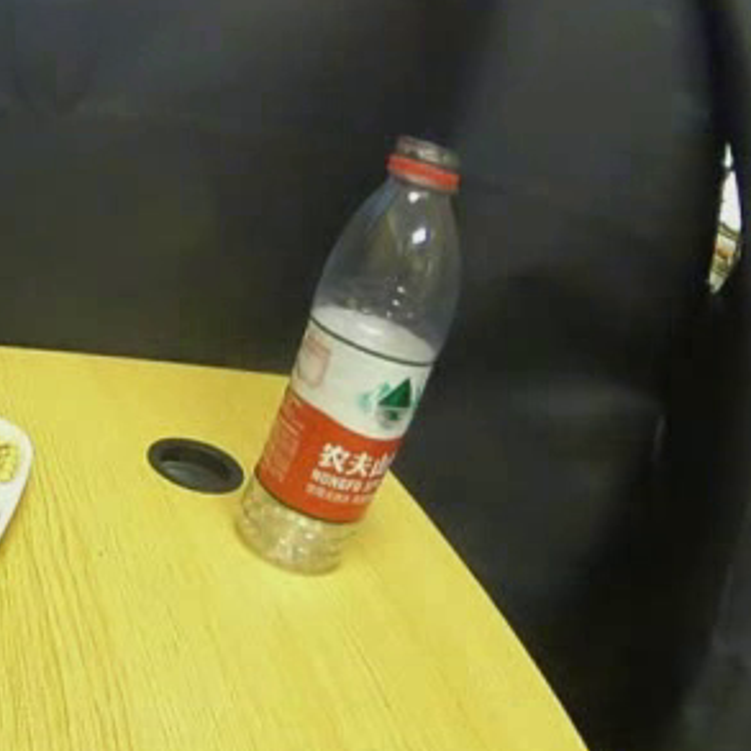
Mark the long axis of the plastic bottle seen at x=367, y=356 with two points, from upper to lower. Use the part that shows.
x=426, y=141 and x=278, y=565
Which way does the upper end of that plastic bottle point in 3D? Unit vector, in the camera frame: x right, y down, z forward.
(0.35, -0.93, -0.13)
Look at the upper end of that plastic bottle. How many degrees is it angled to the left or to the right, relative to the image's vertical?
right by 19°
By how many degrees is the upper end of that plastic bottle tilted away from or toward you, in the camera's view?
toward by 7°
